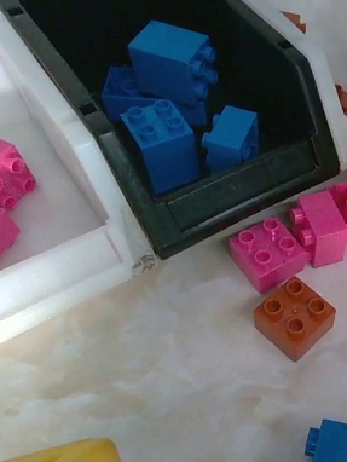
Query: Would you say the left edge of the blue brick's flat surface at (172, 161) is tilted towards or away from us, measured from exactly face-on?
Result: Towards us.
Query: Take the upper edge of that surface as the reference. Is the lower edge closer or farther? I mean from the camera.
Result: Farther.
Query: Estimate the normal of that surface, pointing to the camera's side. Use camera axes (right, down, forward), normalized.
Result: x=0.40, y=0.69, z=-0.61
